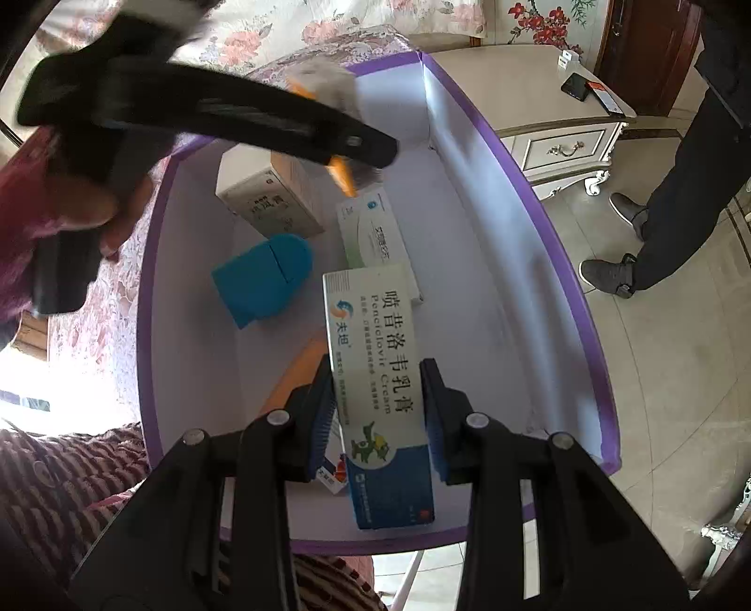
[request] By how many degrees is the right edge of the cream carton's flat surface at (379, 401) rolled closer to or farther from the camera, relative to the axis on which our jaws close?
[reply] Closer to the camera by 4 deg.
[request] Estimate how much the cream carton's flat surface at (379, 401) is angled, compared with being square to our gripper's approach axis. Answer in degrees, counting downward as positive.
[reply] -27
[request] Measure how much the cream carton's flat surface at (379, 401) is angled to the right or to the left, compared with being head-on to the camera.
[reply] To the left by 3 deg.
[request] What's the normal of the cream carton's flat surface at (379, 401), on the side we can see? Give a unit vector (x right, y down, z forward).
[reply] [-0.07, -0.16, -0.98]
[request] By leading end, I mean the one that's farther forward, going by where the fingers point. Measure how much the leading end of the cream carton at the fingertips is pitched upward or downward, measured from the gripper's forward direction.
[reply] Upward by 63 deg.
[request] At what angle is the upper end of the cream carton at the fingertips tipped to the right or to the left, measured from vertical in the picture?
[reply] To the left by 6 deg.
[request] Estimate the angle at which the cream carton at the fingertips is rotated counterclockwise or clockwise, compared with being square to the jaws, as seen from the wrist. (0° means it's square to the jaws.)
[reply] Counterclockwise by 7 deg.
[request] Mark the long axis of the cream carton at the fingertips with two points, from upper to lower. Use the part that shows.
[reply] (365, 267) and (394, 527)
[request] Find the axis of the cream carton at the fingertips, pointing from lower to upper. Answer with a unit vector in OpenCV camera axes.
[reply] [-0.10, -0.98, 0.17]
